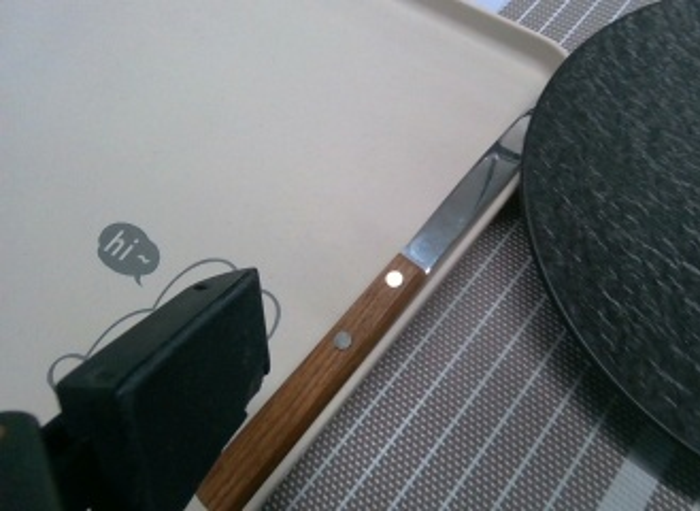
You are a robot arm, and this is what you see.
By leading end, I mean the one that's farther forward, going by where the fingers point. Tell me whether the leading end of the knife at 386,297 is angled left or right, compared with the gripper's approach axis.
right

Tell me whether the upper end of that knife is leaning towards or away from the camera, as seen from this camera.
away

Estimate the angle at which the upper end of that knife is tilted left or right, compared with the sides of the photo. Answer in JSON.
{"direction": "right", "degrees": 40}

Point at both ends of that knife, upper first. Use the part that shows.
537,117 and 210,508

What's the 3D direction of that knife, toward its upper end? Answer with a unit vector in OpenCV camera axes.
[0.65, -0.73, 0.23]

